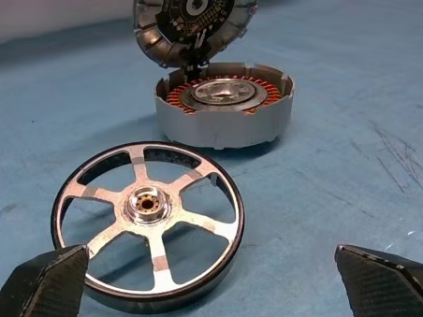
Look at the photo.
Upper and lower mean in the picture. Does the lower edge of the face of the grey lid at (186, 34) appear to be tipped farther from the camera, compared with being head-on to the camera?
Yep.
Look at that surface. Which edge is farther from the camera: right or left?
Right.
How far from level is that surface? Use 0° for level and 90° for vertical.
86°.
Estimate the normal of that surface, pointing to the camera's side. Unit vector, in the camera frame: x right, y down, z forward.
(0.41, 0.53, -0.74)
